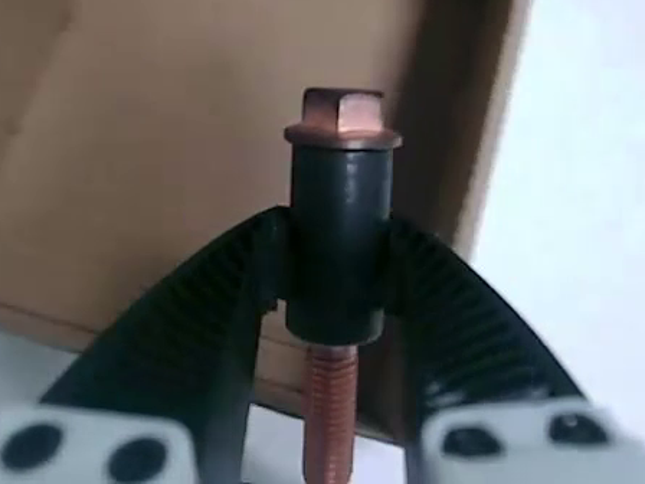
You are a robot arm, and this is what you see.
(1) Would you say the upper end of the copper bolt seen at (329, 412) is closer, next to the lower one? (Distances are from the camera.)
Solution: Yes
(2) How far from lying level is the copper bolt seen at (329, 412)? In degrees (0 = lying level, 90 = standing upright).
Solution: 32 degrees
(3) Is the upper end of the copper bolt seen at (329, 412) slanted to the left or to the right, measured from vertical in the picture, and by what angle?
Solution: To the left by 1 degree
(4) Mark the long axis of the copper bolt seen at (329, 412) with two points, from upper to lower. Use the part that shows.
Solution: (328, 346) and (330, 483)
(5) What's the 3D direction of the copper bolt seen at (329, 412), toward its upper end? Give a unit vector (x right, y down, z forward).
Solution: x=-0.02, y=-0.93, z=-0.38
